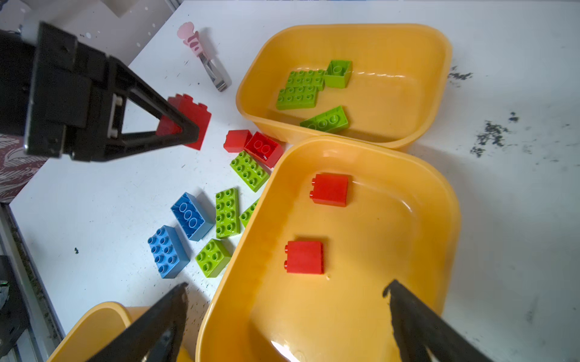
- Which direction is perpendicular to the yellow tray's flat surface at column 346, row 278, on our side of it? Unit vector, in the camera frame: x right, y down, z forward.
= [-0.29, -0.36, -0.89]
